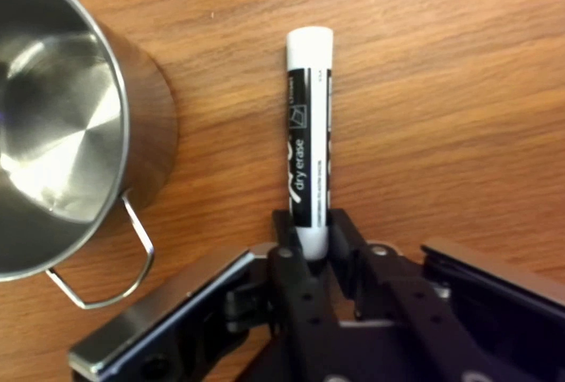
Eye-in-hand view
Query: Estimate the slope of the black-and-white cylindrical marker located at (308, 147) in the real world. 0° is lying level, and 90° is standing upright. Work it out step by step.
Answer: Ends: lower (308, 260); upper (307, 26)
Axis, upper to lower (right, down, forward): (0.01, 0.99, 0.12)
Up: (-0.01, 0.10, -1.00)
Result: 1 degree
